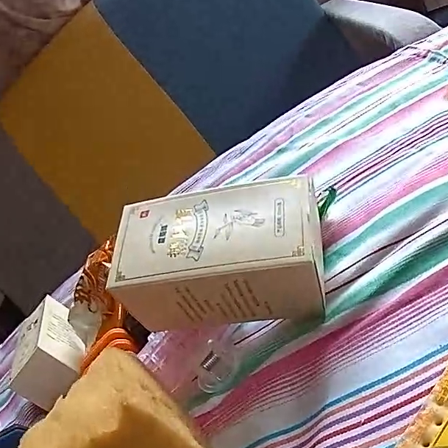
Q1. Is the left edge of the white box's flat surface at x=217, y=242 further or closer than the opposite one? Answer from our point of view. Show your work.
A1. Normal (right, down, forward): [-0.28, -0.61, -0.74]
Result: Further.

